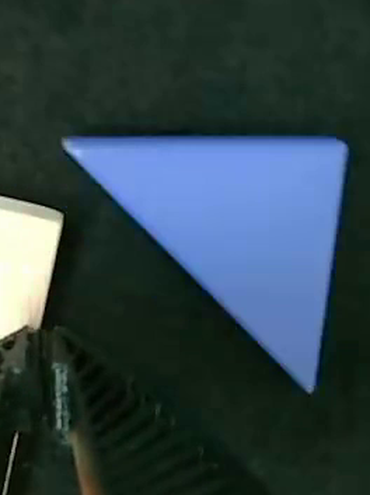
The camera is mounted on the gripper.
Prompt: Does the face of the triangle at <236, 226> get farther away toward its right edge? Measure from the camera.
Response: yes

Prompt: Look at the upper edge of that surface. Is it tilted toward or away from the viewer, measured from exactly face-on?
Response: toward

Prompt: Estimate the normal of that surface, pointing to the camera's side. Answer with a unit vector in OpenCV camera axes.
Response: [0.15, 0.25, -0.96]

